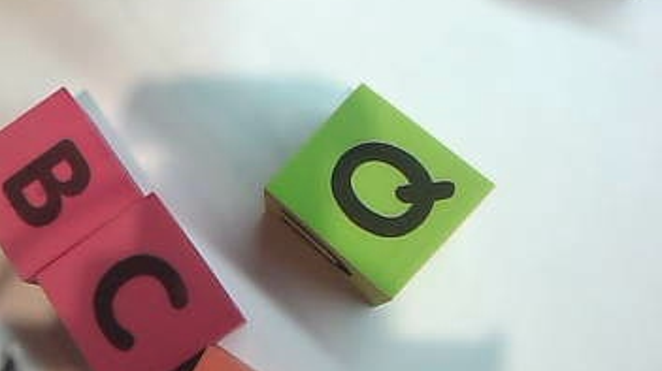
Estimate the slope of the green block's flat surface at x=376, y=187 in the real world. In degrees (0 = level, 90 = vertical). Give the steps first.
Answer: Normal (right, down, forward): x=0.07, y=-0.16, z=-0.98
Up: x=0.07, y=-0.16, z=-0.98
Result: 0°.
